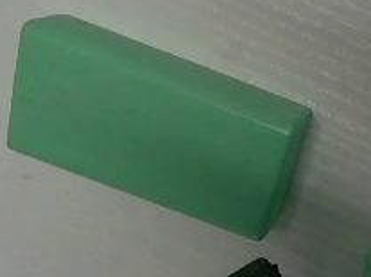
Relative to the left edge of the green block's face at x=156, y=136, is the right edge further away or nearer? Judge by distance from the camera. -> nearer
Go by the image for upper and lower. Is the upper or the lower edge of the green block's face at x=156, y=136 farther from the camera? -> the lower edge
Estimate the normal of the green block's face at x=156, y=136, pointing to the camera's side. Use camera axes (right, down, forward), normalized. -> (-0.40, 0.26, -0.88)
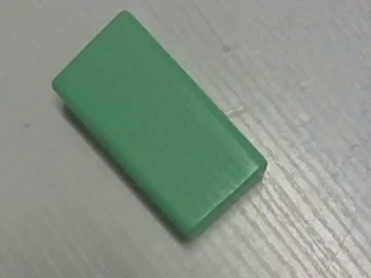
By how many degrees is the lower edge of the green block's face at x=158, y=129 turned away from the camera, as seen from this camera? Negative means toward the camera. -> -19
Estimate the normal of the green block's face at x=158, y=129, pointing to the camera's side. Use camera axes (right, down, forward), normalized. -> (-0.08, -0.31, -0.95)
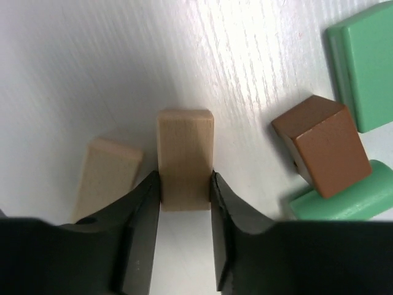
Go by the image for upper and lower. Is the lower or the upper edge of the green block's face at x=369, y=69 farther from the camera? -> the lower edge
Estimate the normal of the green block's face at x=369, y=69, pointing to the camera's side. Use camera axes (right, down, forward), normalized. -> (0.07, 0.38, -0.92)
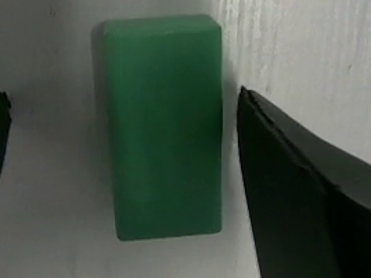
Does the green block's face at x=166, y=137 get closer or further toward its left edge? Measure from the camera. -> closer
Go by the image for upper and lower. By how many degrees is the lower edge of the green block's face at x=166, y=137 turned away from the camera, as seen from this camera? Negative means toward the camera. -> 25
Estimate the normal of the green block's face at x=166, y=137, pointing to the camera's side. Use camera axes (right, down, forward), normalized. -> (0.17, 0.42, -0.89)
